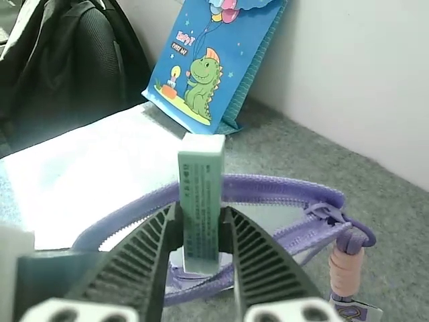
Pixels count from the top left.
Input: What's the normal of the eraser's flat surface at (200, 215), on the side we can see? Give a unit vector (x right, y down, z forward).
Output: x=-0.17, y=0.44, z=-0.88
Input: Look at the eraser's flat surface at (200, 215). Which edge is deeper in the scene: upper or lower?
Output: Lower
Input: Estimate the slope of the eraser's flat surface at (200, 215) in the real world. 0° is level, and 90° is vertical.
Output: 75 degrees
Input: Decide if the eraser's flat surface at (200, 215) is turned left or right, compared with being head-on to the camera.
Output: Left
